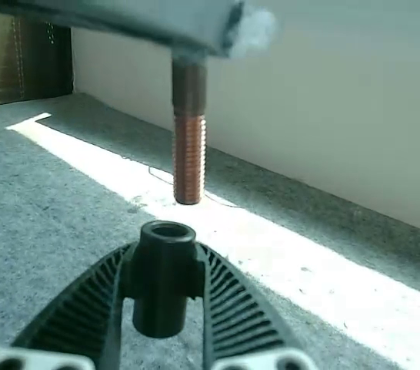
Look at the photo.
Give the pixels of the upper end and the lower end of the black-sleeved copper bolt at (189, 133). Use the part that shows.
(190, 58) and (188, 203)
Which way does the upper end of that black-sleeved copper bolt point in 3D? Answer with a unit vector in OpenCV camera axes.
(0.03, -0.92, -0.38)
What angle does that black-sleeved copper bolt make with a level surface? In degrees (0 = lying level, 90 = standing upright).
81 degrees
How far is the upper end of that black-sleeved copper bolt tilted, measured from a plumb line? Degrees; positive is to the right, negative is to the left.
-6
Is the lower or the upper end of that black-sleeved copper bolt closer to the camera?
upper
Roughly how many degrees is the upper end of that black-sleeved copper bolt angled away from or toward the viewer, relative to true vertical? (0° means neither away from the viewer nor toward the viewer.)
6 degrees away
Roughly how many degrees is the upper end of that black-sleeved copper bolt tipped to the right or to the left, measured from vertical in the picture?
1 degree right
